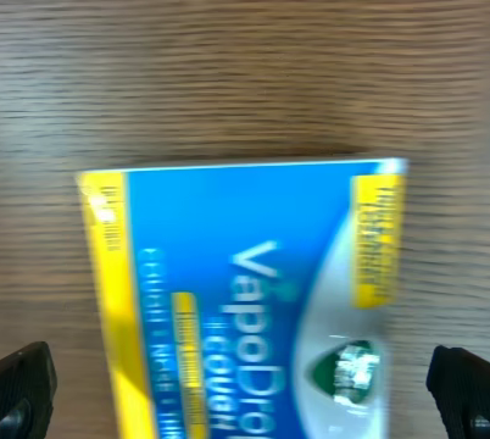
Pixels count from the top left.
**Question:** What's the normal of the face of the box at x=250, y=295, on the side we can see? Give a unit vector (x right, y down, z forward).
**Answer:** [-0.09, 0.23, -0.97]

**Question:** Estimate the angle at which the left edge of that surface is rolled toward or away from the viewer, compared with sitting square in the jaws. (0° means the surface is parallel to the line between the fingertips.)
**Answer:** away by 3°

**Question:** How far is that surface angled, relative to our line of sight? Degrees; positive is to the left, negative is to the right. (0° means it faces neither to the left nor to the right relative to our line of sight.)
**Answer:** 4

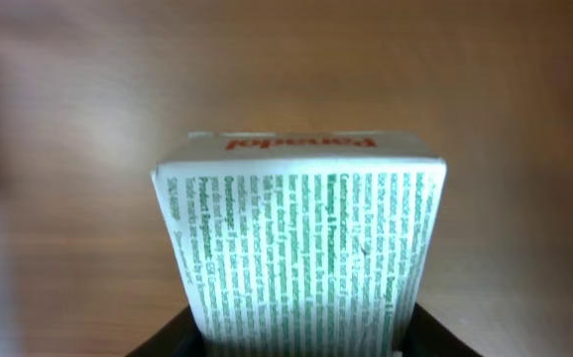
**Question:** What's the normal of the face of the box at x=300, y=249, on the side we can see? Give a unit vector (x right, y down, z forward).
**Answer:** [-0.04, 0.39, -0.92]

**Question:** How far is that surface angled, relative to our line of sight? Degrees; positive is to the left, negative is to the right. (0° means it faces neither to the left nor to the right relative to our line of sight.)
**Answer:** 0

